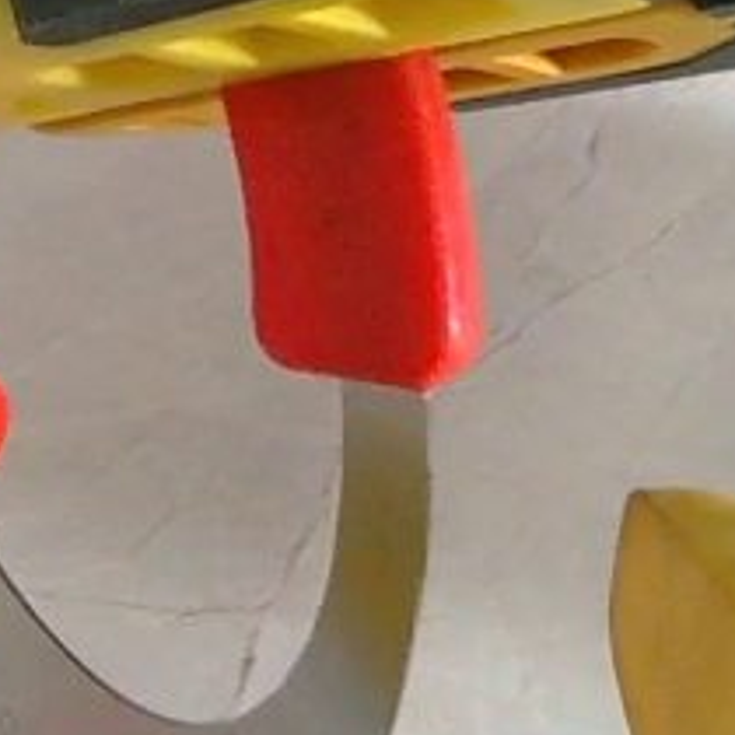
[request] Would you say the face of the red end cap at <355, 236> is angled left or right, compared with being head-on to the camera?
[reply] left
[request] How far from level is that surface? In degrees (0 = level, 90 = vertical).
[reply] 48°
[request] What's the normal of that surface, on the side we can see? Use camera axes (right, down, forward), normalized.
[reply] x=-0.54, y=0.16, z=-0.83
